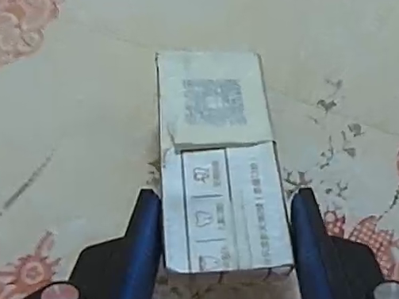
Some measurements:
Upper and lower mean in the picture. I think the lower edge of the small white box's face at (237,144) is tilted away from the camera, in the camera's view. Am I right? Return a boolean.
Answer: False
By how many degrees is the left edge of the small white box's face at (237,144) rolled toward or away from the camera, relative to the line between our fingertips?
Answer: Toward by 2 deg
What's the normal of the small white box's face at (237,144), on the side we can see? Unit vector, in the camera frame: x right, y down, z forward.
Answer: [0.01, -0.49, -0.87]
